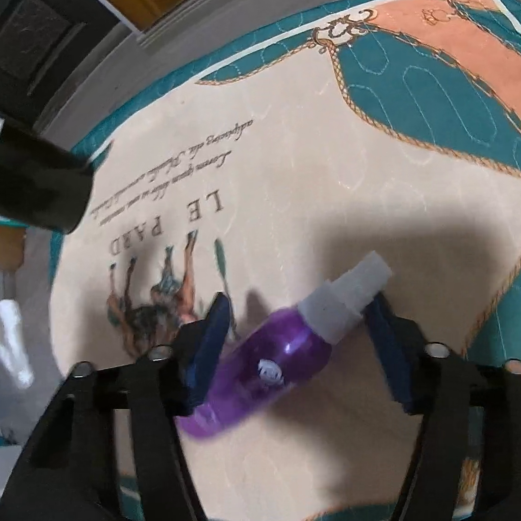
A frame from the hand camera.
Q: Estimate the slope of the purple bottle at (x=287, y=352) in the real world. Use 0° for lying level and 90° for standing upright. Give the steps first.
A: Ends: right (x=382, y=258); left (x=185, y=434)
Axis, left to right (right, down, forward): x=0.70, y=-0.70, z=-0.12
Up: x=-0.44, y=-0.11, z=-0.89
Result: 7°
